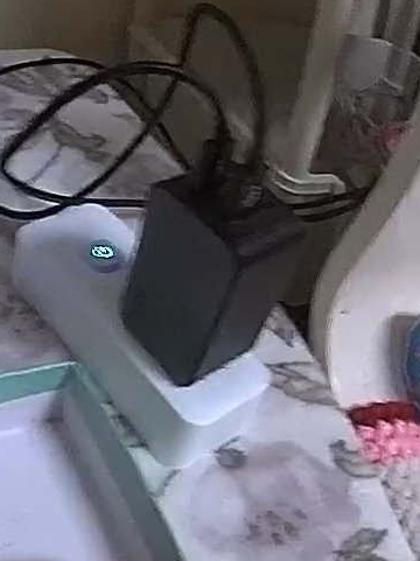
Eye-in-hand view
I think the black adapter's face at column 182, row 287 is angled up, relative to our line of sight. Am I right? no
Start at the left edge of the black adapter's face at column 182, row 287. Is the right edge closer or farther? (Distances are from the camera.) closer
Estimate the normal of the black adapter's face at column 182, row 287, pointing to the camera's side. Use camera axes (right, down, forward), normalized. x=-0.66, y=0.33, z=-0.68
